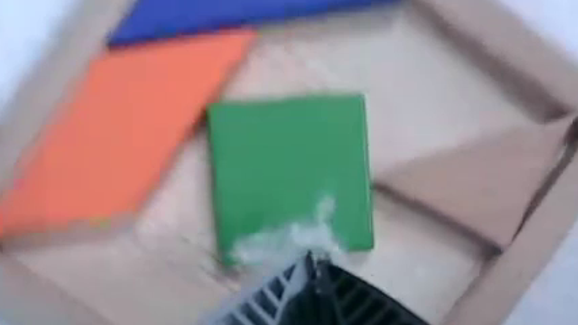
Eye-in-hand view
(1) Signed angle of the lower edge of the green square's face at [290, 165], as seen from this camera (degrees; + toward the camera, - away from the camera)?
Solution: -1
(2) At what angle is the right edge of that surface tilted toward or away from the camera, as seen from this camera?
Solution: Toward by 6 degrees
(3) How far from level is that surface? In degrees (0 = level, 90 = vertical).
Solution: 3 degrees
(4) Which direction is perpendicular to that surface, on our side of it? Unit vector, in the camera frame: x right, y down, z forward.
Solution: (-0.10, 0.01, -0.99)
